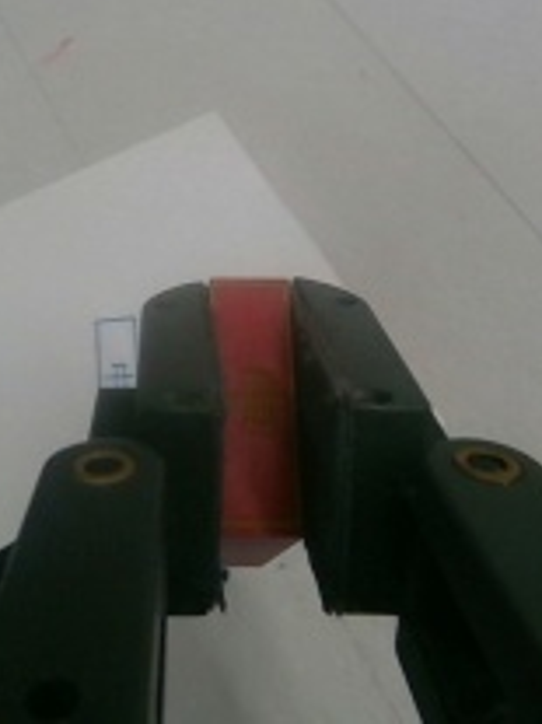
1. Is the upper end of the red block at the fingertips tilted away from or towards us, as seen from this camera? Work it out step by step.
Ends: upper (251, 280); lower (268, 564)
Axis, lower to upper (right, down, forward): [-0.06, -0.90, 0.43]
Result: Away from us.
